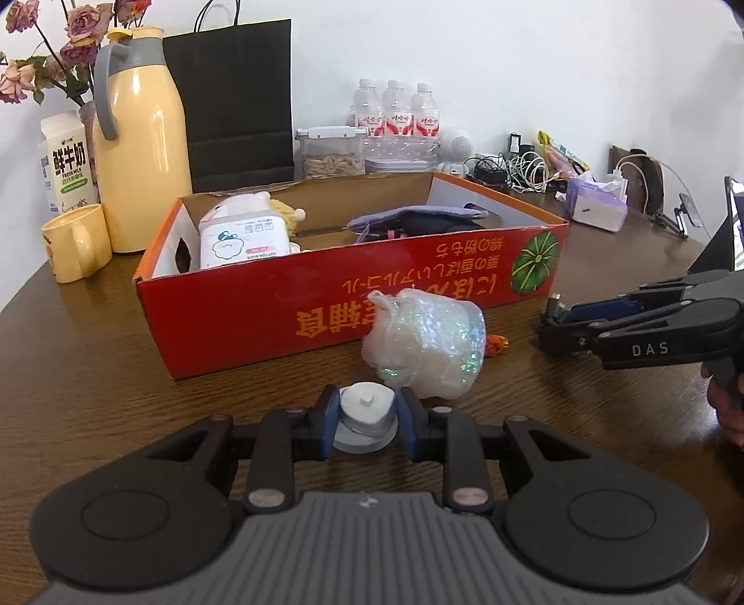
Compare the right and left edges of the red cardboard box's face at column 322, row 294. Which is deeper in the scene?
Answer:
Right.
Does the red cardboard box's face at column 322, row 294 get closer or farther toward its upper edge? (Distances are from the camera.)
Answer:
Closer.
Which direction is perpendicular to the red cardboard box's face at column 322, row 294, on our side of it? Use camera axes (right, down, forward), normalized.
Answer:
(0.39, 0.53, -0.75)
